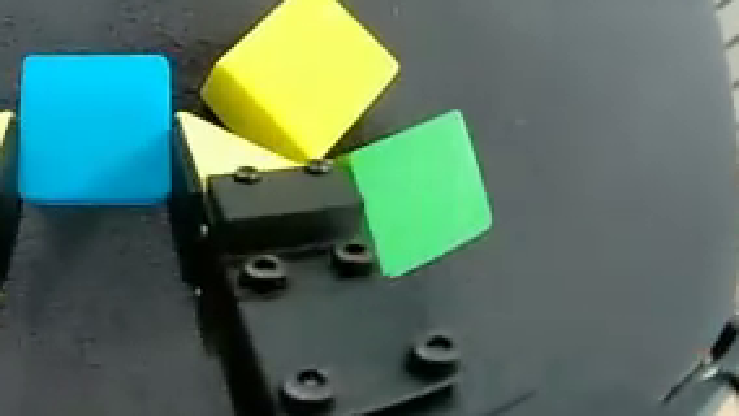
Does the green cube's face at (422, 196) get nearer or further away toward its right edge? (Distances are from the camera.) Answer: Further away
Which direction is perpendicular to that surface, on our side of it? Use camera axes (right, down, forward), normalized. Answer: (0.41, -0.04, -0.91)
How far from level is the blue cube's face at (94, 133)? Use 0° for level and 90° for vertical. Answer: 1°
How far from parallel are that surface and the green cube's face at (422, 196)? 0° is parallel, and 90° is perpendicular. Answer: 2°
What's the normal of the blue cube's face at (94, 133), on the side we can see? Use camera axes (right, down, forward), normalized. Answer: (0.43, -0.01, -0.90)
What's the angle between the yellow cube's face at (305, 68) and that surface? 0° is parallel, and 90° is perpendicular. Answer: 3°
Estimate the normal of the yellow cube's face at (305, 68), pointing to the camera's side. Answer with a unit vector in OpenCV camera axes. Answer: (0.40, -0.06, -0.91)
